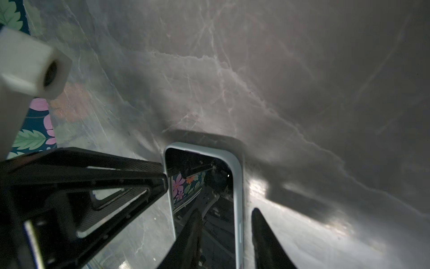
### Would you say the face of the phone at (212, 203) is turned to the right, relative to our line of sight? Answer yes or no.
no

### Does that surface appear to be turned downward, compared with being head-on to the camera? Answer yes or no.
yes

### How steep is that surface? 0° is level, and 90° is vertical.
2°

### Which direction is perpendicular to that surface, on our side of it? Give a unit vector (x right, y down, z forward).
x=-0.52, y=0.23, z=-0.83

